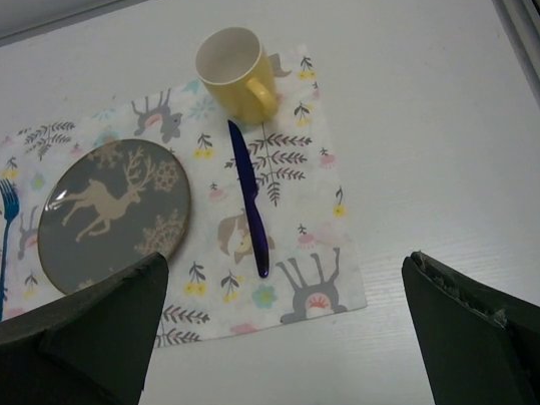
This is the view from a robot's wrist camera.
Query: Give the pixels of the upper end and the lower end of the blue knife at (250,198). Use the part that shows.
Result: (234,119) and (266,277)
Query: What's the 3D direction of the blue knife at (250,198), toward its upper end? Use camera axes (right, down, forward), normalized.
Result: (-0.20, -0.89, 0.41)
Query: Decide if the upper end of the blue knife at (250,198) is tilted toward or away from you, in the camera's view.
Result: Away
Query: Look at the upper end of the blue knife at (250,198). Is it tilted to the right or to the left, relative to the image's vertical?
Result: Left
